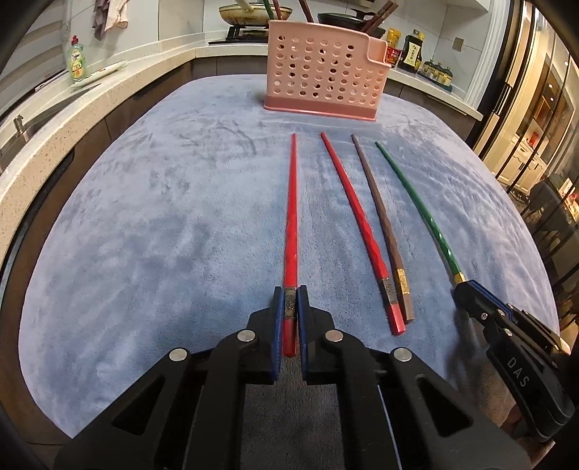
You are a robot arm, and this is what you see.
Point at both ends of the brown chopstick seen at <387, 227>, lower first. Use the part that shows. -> <408, 323> and <352, 135>
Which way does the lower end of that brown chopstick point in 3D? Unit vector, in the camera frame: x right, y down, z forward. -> x=-0.02, y=0.80, z=-0.60
